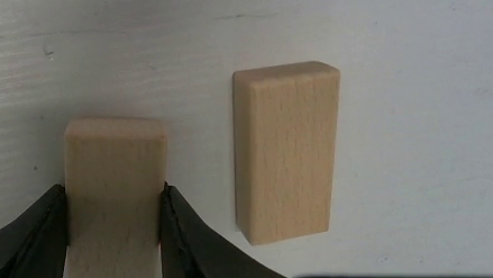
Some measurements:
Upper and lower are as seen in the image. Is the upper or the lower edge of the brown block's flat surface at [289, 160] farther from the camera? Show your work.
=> Normal (right, down, forward): (0.37, 0.36, -0.86)
Result: Lower
